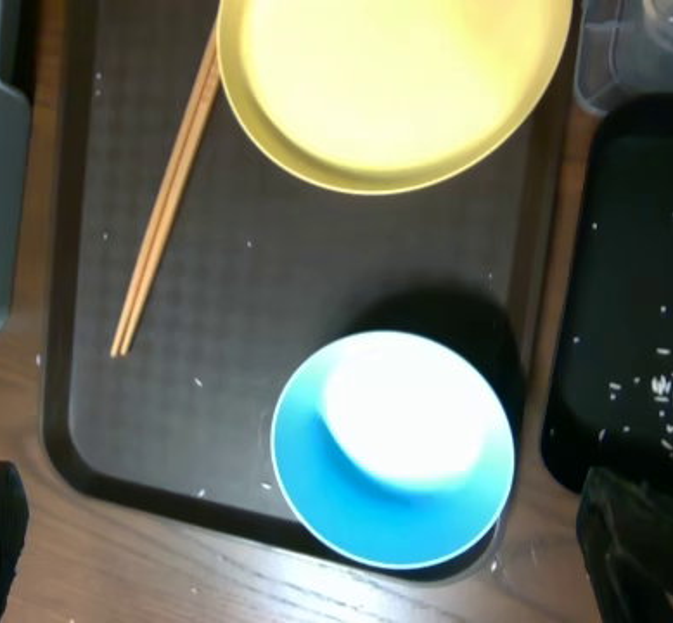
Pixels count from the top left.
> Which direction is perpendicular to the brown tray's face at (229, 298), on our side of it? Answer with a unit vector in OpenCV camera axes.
(-0.22, 0.06, -0.97)
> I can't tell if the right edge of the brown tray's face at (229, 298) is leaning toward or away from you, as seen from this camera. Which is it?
toward me
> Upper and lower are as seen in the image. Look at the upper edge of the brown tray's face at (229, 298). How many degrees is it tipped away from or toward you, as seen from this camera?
3 degrees toward me
